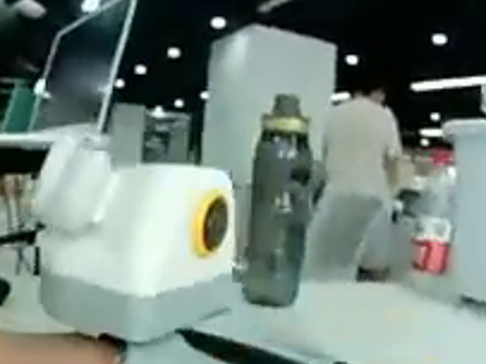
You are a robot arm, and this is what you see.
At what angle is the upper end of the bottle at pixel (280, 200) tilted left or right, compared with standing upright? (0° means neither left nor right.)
2 deg left.
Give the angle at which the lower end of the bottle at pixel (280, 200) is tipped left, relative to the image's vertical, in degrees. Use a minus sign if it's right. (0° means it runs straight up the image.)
4
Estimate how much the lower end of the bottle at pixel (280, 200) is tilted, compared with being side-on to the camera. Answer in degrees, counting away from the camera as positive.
0
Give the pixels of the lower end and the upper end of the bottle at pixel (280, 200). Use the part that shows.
(272, 305) and (285, 94)
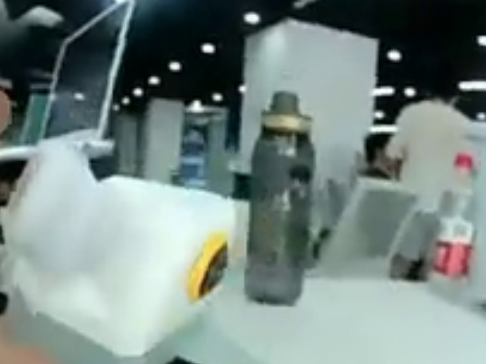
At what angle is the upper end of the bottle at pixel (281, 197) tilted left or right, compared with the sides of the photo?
3 deg right.
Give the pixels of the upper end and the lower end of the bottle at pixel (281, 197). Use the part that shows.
(285, 91) and (275, 304)
